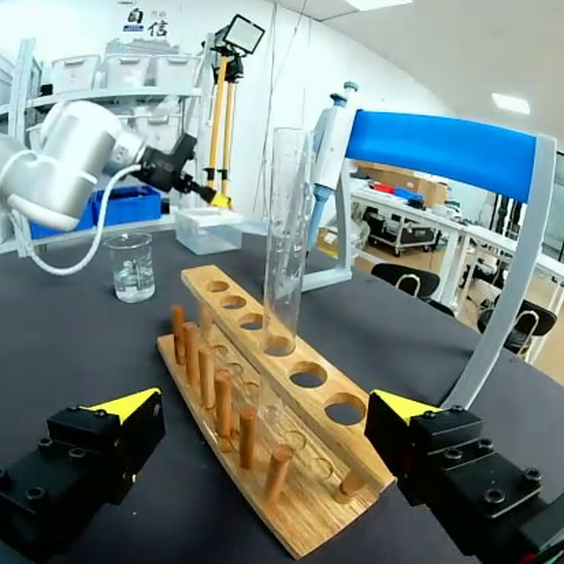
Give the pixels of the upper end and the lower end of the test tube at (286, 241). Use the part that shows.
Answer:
(293, 128) and (277, 355)
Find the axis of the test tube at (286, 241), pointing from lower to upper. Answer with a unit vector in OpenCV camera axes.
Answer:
(0.07, -0.92, -0.40)
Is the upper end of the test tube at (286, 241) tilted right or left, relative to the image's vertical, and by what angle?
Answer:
4 deg right
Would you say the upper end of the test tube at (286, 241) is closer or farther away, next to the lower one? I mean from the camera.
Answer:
closer
